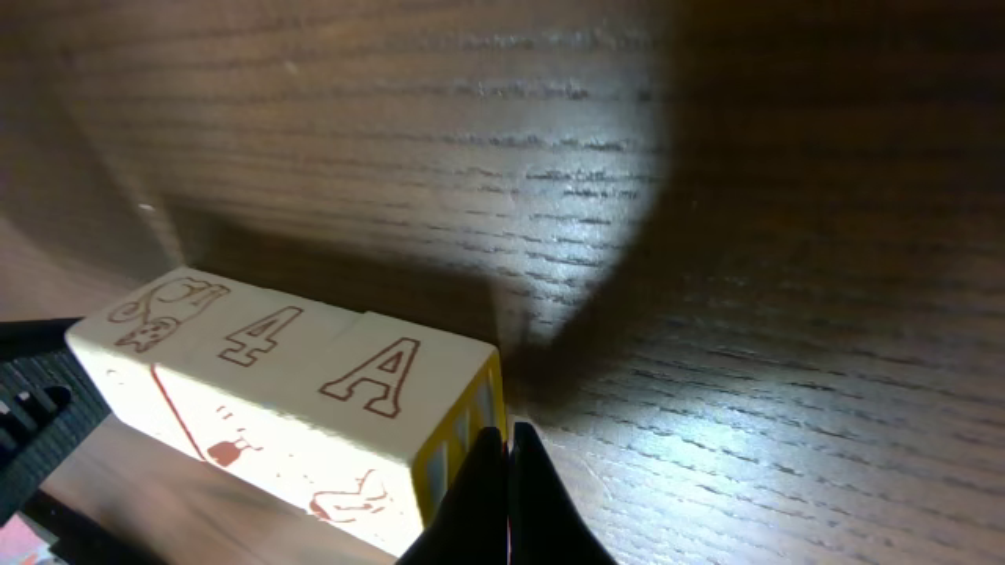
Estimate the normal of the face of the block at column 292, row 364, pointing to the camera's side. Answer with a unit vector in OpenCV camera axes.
x=-0.06, y=-0.83, z=-0.55
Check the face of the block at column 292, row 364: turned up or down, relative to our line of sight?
up
